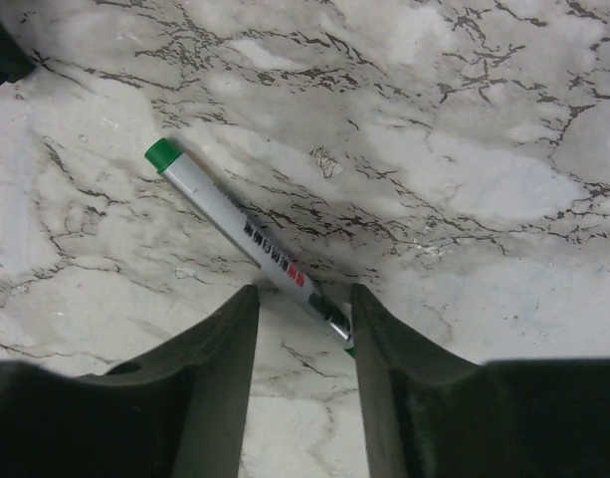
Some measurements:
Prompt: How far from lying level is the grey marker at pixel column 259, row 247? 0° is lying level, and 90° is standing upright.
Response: 1°

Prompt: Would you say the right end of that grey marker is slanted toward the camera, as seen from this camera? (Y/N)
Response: N

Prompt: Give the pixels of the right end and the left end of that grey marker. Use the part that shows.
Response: column 359, row 344 and column 153, row 144

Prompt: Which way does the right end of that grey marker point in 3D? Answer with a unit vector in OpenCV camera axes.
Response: (0.65, 0.68, 0.32)

